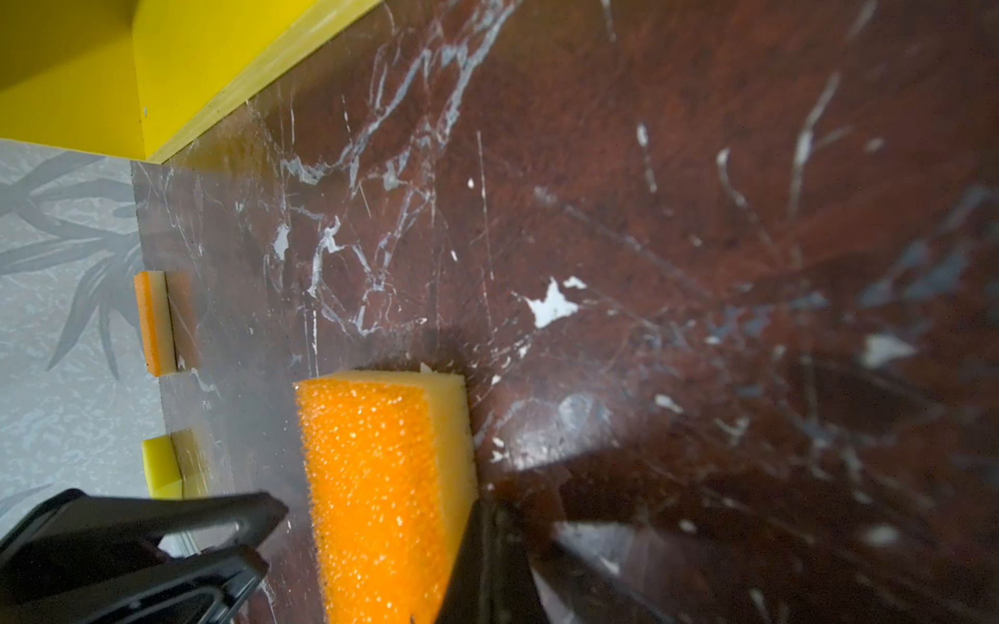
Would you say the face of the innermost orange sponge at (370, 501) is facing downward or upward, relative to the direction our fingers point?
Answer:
upward
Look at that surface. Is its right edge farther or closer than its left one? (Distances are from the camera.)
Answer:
closer
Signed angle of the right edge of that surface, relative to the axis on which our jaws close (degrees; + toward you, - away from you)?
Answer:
39
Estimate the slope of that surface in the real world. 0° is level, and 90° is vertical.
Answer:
4 degrees
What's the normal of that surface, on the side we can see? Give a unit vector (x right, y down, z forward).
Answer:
(-0.59, 0.04, -0.80)
